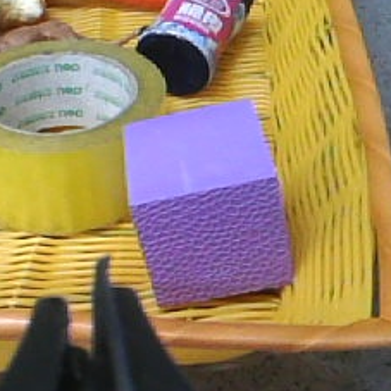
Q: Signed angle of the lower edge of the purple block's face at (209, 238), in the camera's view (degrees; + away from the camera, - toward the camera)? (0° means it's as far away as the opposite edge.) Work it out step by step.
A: Normal (right, down, forward): x=0.13, y=0.59, z=-0.79
Result: 40
